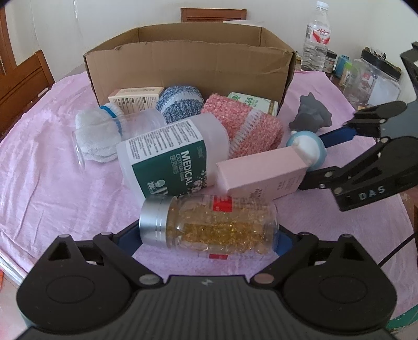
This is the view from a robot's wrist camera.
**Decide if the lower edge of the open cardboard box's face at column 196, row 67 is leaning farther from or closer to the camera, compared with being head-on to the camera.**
farther from the camera

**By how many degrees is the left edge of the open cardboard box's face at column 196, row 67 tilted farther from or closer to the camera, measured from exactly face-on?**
farther from the camera by 8 degrees

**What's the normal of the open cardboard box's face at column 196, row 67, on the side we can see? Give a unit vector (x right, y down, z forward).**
[-0.08, 0.79, -0.61]

